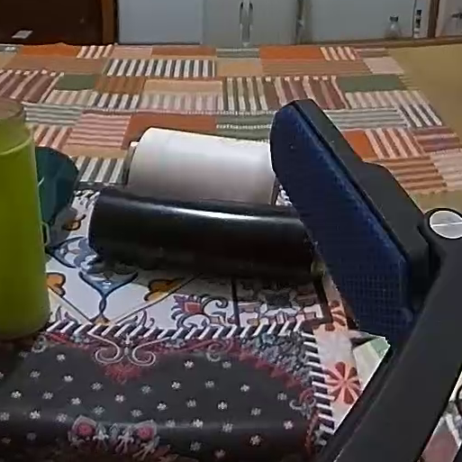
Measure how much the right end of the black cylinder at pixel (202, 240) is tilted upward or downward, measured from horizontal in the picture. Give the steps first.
Ends: right (316, 250); left (89, 221)
Result: 7° down.

